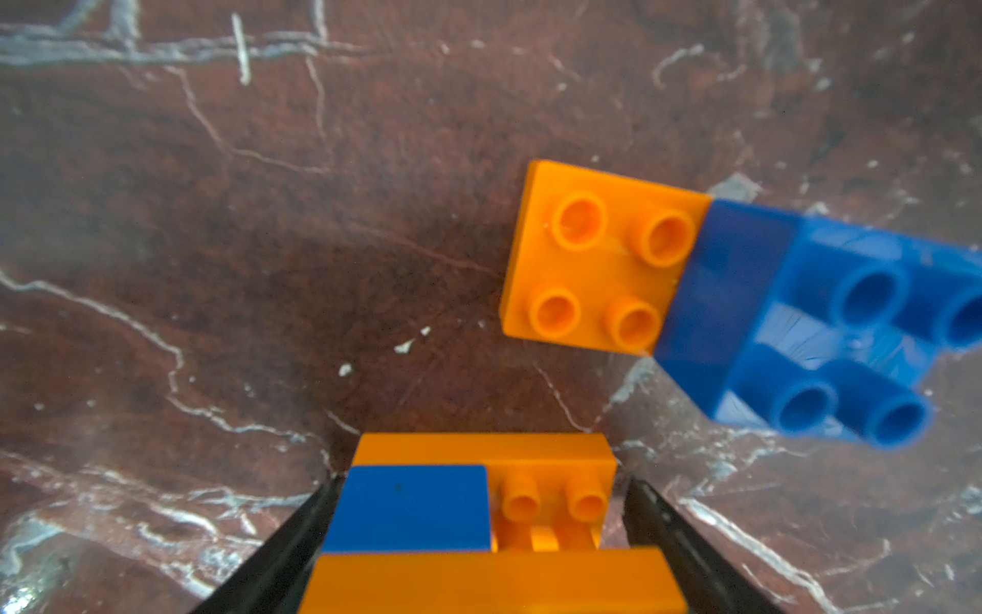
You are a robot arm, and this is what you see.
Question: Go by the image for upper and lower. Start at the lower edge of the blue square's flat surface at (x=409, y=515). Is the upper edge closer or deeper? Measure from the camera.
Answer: Deeper

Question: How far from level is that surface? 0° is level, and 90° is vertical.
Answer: 85 degrees

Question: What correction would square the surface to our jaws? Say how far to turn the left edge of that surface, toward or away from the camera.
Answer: Turn it 2 degrees away from the camera

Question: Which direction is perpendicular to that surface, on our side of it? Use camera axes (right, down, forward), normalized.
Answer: (0.05, -0.89, -0.46)

